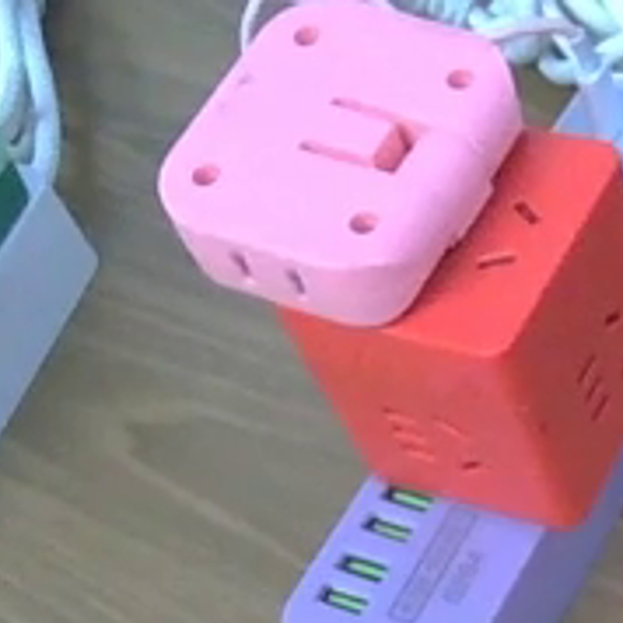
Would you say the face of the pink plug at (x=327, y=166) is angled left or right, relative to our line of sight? Left
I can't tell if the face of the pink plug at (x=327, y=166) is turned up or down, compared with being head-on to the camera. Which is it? Up
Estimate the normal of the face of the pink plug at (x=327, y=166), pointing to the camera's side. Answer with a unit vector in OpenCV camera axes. x=-0.27, y=-0.64, z=-0.72
